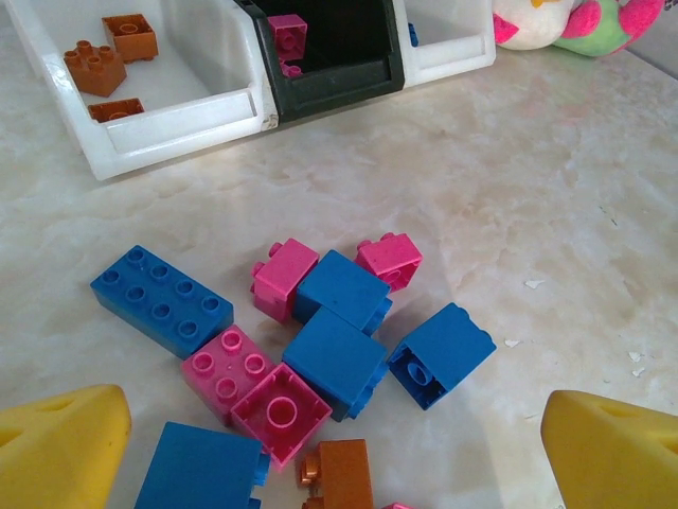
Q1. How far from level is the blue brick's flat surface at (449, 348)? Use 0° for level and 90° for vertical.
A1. 1 degree

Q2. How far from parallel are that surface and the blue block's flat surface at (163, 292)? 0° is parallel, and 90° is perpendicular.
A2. 1 degree

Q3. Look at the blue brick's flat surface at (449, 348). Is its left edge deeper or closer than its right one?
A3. Closer

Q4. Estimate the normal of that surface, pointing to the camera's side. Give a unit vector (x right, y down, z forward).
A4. x=0.19, y=-0.59, z=-0.79

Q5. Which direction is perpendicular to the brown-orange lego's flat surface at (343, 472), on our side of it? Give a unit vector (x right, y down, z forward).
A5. x=0.16, y=-0.58, z=-0.80

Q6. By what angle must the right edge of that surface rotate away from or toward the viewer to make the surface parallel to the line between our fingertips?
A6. Turn it 9 degrees toward the viewer

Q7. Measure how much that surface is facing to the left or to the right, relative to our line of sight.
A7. 10 degrees to the right

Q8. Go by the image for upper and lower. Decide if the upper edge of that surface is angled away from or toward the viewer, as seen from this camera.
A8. Away from the viewer

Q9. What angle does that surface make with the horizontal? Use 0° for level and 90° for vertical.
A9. 1 degree

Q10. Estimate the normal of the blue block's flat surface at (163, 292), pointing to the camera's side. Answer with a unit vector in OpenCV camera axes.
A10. x=0.17, y=-0.58, z=-0.80

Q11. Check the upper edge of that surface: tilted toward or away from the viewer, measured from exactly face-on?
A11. Away from the viewer

